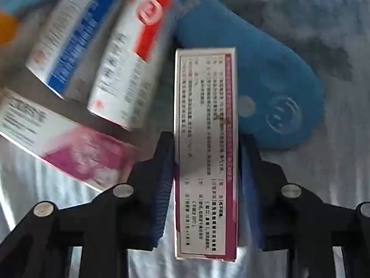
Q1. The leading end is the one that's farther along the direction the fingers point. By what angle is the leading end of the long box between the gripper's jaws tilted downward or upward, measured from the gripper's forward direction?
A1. 54 degrees up.

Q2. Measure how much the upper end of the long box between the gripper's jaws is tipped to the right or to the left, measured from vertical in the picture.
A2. 1 degree left.

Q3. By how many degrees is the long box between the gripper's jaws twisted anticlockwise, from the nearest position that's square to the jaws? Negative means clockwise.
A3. 1

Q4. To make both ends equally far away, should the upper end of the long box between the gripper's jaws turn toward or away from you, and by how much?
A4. Turn it 4 degrees toward me.

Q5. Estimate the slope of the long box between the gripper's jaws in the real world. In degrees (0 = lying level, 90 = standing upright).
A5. 2 degrees.

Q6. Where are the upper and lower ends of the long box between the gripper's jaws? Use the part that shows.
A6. (204, 48) and (208, 261)

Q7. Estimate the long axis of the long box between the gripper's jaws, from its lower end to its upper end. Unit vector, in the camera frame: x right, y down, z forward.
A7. x=0.00, y=-0.99, z=0.12

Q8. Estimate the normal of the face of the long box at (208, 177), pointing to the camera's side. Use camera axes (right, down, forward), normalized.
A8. x=-0.20, y=-0.12, z=-0.97

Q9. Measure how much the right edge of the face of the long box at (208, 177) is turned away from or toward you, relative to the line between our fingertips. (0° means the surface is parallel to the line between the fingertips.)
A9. 8 degrees toward.

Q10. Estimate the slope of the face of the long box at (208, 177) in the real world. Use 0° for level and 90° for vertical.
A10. 4 degrees.

